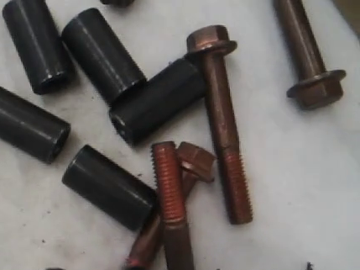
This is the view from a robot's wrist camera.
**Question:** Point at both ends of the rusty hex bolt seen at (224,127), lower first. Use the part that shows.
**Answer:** (239,224) and (208,26)

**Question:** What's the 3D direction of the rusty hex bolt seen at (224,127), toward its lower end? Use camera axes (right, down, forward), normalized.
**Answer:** [0.17, 0.98, -0.08]

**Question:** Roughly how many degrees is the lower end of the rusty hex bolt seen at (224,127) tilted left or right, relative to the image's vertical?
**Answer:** right by 9 degrees

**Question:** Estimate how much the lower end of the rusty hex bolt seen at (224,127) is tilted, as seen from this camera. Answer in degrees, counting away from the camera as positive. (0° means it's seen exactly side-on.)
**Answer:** -5

